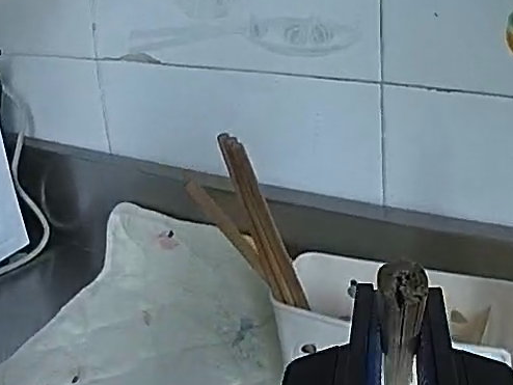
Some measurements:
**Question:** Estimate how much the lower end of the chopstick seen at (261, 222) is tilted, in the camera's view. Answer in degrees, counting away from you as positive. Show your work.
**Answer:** Ends: lower (299, 312); upper (225, 132)
Axis, upper to lower (right, down, forward): x=0.35, y=0.87, z=0.35
Result: 24

